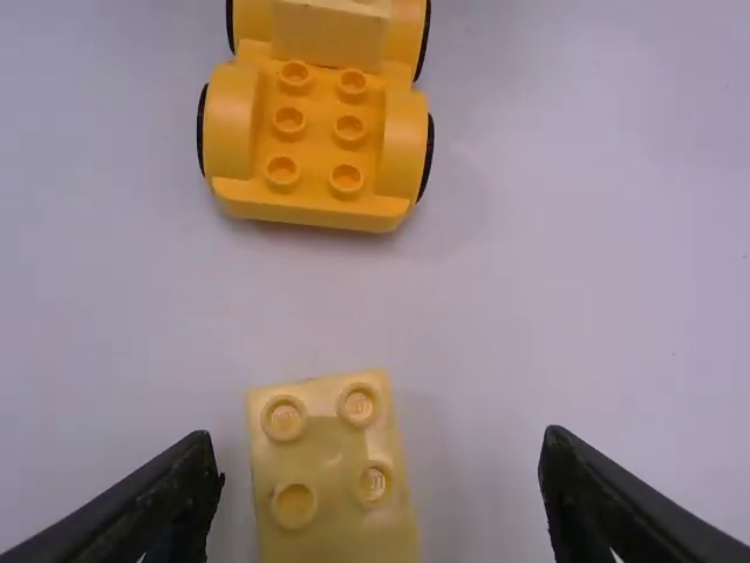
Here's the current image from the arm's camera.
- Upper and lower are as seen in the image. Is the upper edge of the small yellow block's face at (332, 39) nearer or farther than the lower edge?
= Nearer
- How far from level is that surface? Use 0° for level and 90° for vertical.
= 83 deg
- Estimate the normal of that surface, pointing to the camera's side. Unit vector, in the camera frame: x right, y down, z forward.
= [-0.04, 0.87, -0.49]
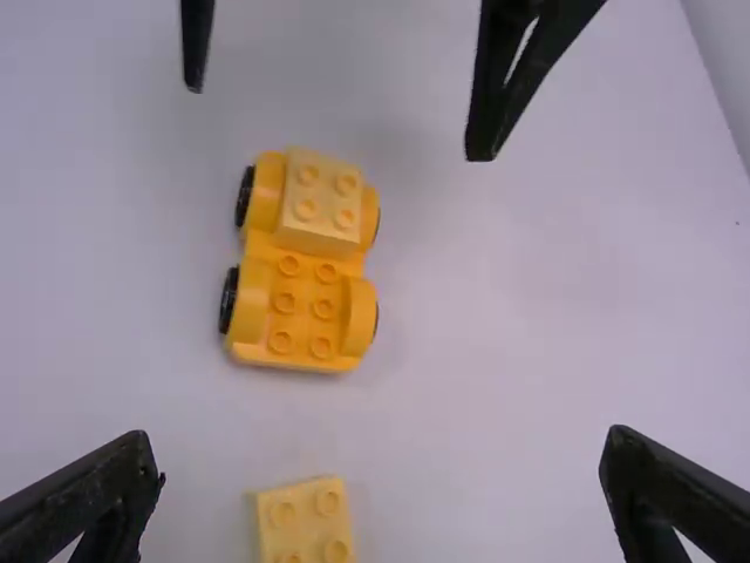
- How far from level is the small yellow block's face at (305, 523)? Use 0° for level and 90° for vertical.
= 4 deg
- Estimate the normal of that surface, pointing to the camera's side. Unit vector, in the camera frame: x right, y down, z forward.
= [0.42, -0.42, -0.81]
